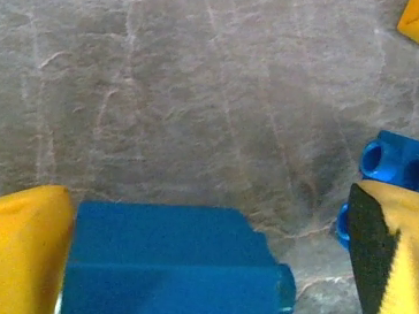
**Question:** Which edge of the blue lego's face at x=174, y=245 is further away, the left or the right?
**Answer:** the right edge

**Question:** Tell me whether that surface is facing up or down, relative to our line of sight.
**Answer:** up

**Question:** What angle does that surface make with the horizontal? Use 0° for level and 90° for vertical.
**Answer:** 88°

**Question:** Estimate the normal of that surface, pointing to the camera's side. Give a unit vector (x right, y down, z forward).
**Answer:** x=0.09, y=-0.98, z=-0.18

